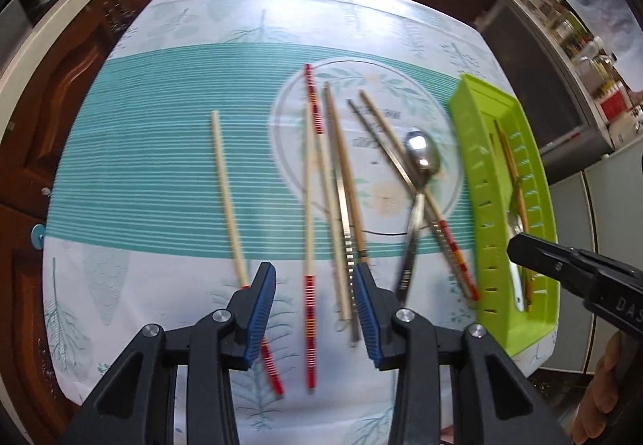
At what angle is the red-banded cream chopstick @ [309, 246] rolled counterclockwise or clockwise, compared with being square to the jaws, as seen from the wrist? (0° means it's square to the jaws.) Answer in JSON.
{"direction": "CCW", "degrees": 1}
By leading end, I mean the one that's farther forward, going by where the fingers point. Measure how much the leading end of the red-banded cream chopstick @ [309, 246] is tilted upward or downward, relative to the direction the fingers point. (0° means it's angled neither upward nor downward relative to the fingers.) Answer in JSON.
{"direction": "up", "degrees": 58}
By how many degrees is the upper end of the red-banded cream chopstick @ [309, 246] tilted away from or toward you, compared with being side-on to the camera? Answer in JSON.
{"direction": "away", "degrees": 9}
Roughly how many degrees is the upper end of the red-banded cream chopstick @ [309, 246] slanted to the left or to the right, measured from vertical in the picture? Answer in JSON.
{"direction": "left", "degrees": 1}
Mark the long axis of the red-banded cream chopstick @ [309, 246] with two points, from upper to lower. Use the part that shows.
[308, 102] and [311, 388]
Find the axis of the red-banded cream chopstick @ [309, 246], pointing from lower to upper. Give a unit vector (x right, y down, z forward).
(-0.02, -0.98, 0.20)
